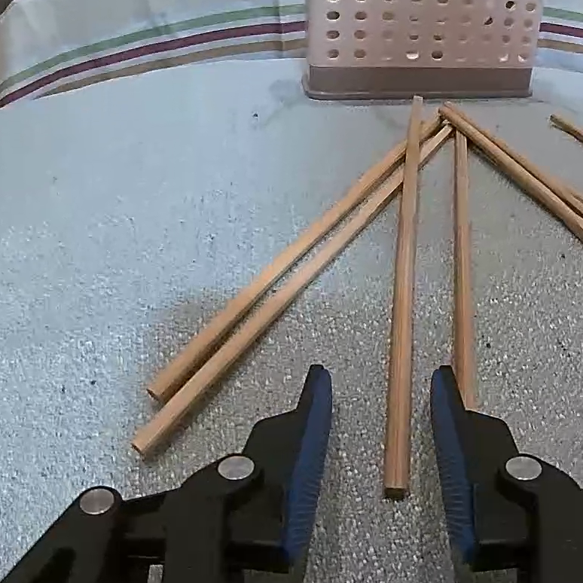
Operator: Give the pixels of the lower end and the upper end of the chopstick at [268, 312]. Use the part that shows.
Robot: [137, 451] and [405, 176]
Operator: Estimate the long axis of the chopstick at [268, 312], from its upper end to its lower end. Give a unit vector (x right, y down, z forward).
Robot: x=-0.56, y=0.57, z=-0.60
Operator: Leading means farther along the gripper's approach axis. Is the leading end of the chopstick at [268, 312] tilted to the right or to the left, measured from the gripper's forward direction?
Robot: to the right
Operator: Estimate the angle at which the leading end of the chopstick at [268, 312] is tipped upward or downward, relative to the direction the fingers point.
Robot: 21° upward
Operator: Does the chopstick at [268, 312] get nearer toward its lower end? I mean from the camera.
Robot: yep
